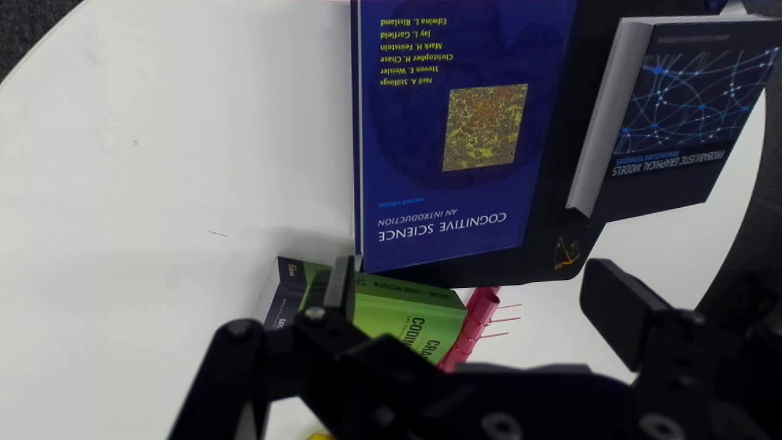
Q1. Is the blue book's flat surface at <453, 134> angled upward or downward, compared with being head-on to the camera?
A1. downward

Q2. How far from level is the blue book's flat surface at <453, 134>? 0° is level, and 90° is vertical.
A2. 2 degrees

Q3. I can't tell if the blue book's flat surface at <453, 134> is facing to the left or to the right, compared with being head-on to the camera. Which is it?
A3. to the right

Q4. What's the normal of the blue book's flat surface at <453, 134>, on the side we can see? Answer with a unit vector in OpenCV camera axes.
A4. x=0.30, y=0.51, z=-0.81

